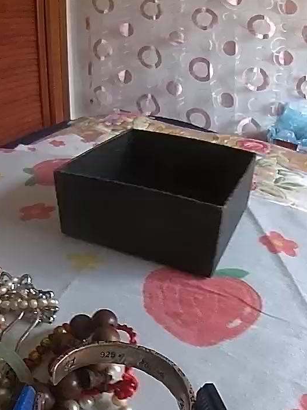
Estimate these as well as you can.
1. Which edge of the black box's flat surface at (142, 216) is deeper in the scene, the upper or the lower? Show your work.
Normal (right, down, forward): [-0.41, 0.41, -0.81]
Result: the lower edge
